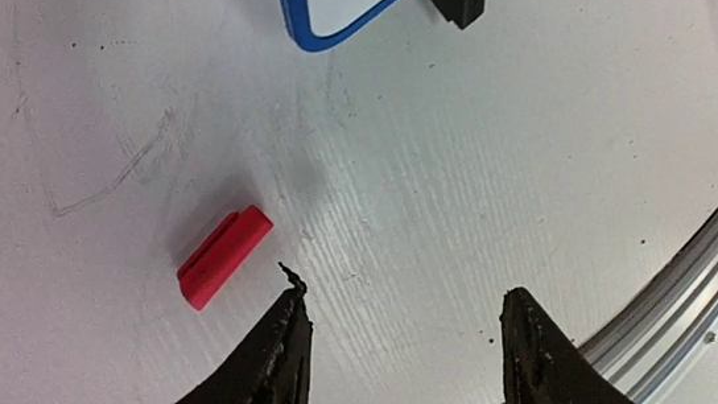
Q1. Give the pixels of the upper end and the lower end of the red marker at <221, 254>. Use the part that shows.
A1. <261, 212> and <182, 296>

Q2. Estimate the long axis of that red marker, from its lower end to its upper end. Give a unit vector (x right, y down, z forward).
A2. [0.66, -0.74, 0.11]

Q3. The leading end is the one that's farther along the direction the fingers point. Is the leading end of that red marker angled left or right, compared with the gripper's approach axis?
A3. Right

